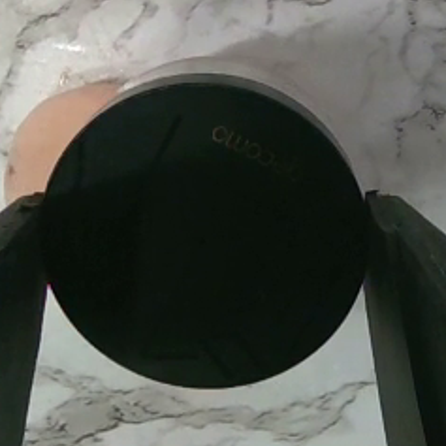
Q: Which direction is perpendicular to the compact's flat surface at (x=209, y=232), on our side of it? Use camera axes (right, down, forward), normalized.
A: (-0.09, 0.34, -0.94)
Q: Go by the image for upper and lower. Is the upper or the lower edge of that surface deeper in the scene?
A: lower
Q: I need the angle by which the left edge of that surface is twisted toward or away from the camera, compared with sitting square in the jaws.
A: 3° away
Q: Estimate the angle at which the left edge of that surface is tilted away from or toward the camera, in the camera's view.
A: 6° away
